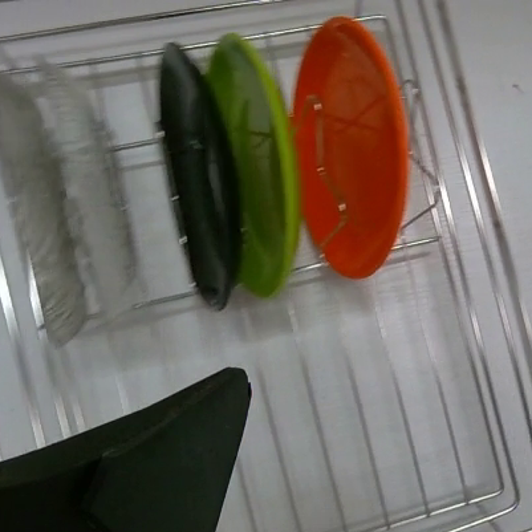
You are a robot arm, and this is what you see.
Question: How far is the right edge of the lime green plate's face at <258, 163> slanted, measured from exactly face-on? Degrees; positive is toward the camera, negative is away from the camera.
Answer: 70

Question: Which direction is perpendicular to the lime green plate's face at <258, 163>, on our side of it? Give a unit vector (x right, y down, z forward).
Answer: [-0.93, 0.14, -0.33]

